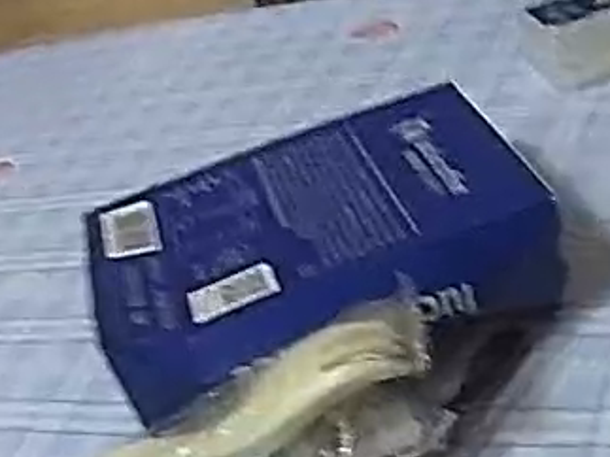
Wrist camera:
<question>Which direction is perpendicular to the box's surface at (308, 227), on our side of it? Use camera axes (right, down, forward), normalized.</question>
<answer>(-0.30, -0.82, -0.49)</answer>
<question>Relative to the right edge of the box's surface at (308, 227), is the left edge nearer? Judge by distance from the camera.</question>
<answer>No</answer>
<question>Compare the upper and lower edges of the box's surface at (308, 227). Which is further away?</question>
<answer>The upper edge</answer>
